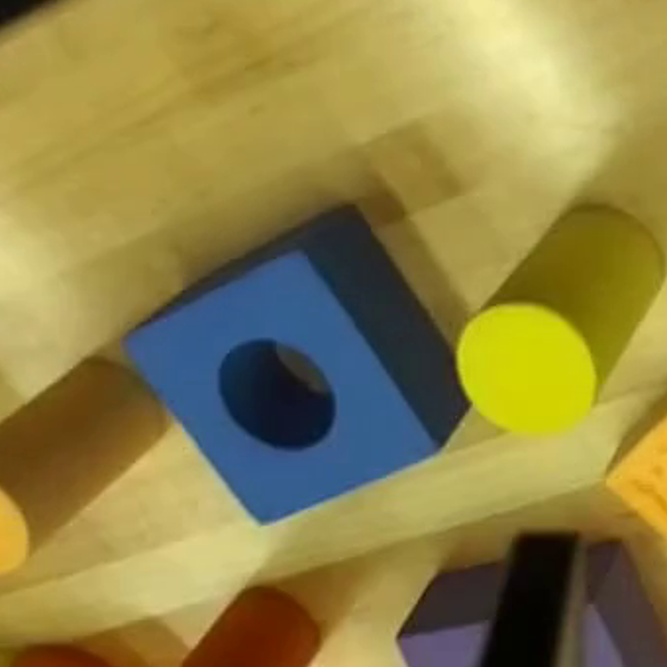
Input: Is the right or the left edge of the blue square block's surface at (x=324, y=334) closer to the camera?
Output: the right edge
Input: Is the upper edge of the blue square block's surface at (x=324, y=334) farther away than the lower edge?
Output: no
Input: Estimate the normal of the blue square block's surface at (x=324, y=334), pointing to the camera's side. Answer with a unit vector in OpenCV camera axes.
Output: x=-0.42, y=0.42, z=-0.80
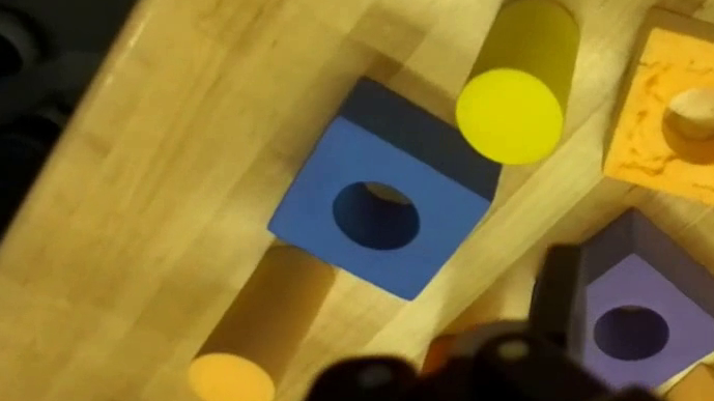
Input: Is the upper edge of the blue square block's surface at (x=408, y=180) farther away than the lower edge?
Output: no
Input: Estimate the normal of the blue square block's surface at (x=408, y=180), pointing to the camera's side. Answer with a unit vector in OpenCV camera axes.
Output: x=-0.29, y=0.57, z=-0.77
